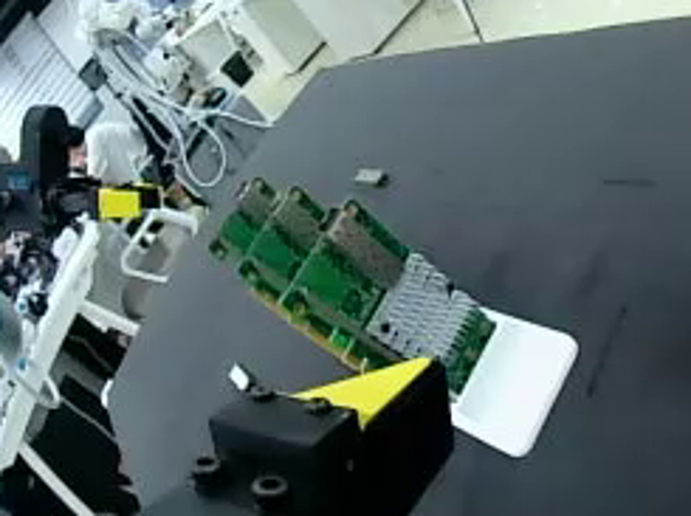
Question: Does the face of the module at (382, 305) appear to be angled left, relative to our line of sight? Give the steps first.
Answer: Normal (right, down, forward): [0.39, 0.22, -0.90]
Result: no

